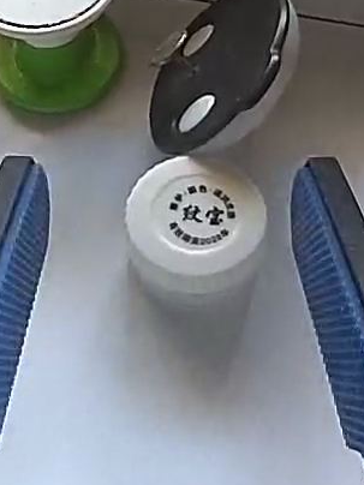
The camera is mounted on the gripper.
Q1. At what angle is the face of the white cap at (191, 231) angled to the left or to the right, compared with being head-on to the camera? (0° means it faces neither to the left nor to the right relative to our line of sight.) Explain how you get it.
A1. Normal (right, down, forward): (-0.02, -0.41, -0.91)
Result: 1 degree to the left

